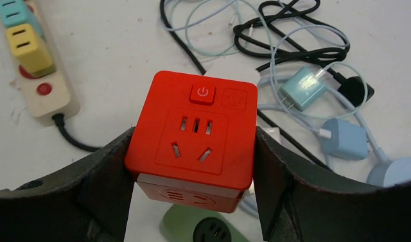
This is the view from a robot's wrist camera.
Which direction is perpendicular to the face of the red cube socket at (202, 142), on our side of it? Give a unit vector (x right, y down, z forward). [0.00, -0.40, -0.92]
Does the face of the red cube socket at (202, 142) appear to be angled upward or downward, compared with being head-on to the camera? Up.
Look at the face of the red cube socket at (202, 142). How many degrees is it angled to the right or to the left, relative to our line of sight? 1 degree left.
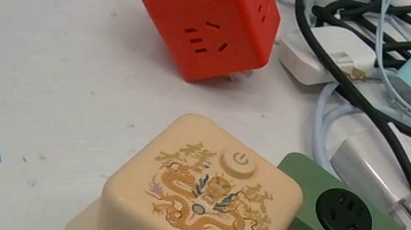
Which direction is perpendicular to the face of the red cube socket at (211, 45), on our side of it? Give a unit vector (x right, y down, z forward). [-0.24, 0.61, -0.75]
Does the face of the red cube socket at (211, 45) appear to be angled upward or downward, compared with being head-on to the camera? Down.
